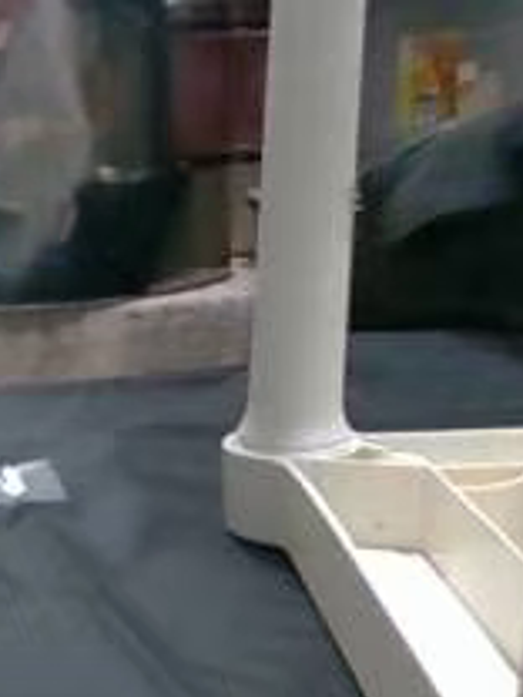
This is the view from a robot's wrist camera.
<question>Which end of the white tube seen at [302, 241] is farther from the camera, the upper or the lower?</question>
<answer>the lower end</answer>
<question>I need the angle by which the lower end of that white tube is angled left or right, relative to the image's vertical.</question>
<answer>3° left</answer>
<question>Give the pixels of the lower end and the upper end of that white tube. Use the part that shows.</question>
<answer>[291, 455] and [314, 1]</answer>
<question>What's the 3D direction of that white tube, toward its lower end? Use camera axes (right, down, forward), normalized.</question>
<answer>(-0.02, 0.97, 0.22)</answer>
